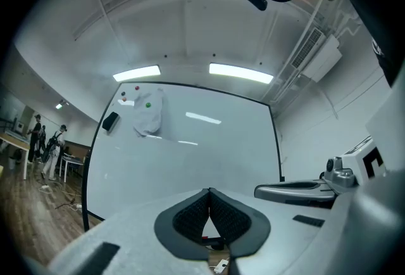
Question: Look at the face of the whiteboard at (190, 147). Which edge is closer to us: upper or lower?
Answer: The lower edge

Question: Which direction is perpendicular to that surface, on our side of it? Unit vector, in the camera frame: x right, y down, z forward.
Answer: [0.15, -0.34, -0.93]

